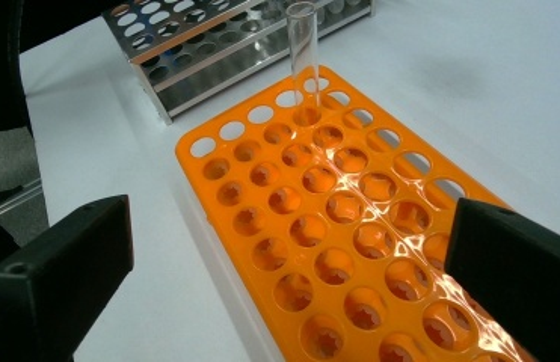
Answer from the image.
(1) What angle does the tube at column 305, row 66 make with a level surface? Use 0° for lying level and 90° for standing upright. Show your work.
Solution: Ends: lower column 309, row 124; upper column 300, row 1
Axis, upper to lower (right, down, forward): x=0.12, y=0.56, z=0.82
Up: x=-0.14, y=-0.56, z=-0.82
Result: 89 degrees
